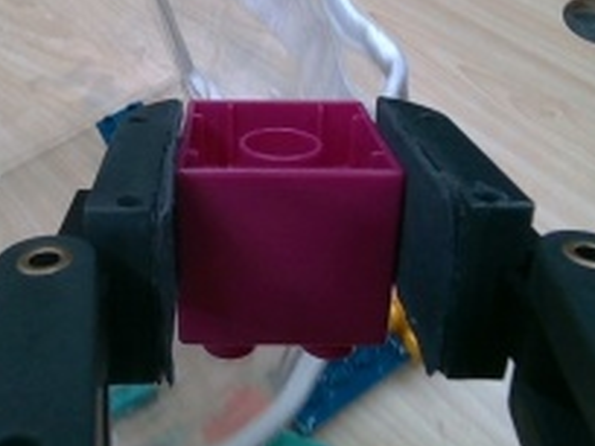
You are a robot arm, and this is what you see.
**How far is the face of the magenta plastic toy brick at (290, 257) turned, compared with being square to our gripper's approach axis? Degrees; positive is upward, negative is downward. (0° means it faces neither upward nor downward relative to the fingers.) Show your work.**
Normal (right, down, forward): [0.09, 0.43, -0.90]
Fingers: [-0.11, -0.48, 0.87]
Result: 3

